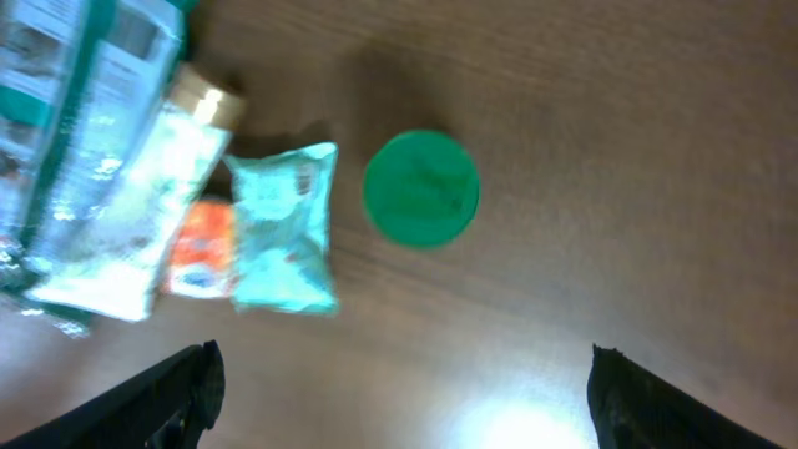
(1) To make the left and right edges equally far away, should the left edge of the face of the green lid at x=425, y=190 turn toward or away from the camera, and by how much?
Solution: 0 deg
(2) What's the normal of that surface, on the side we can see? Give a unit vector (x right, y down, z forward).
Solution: [-0.06, 0.14, -0.99]
